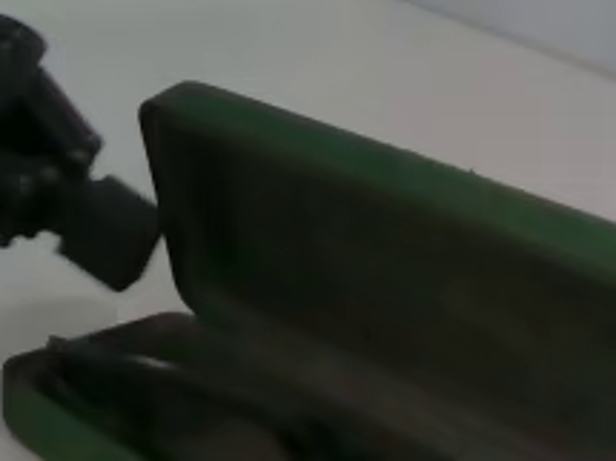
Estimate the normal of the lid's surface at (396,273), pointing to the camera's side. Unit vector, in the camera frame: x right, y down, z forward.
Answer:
x=-0.63, y=0.36, z=-0.68
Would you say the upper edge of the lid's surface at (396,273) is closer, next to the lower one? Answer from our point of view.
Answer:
yes
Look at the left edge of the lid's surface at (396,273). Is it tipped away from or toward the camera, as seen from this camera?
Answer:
away
